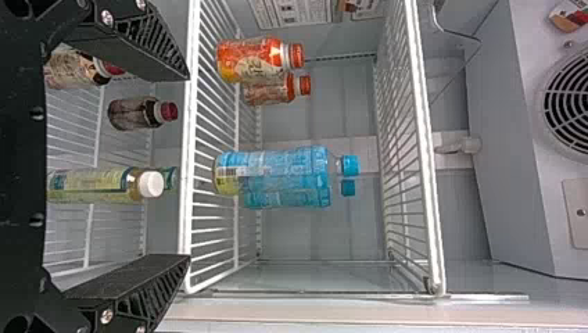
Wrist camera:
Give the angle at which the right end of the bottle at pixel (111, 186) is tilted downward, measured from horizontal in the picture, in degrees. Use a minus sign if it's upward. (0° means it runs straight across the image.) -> -2
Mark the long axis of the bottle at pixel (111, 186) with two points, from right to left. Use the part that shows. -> (164, 184) and (47, 188)
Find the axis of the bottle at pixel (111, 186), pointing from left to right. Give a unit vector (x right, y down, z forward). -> (1.00, -0.04, -0.05)
